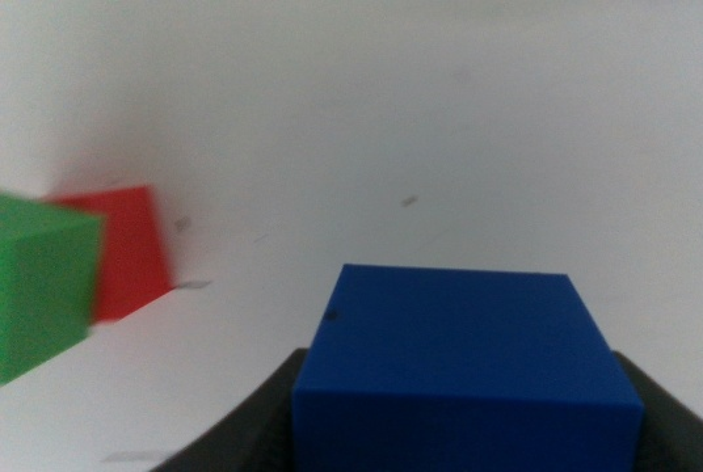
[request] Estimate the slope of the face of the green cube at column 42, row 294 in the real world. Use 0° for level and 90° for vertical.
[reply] 89 degrees
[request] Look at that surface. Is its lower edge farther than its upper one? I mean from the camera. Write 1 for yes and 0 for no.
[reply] 1
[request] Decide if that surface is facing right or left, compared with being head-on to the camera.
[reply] right
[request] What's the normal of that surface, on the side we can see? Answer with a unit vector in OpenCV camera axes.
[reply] [0.97, 0.16, -0.17]
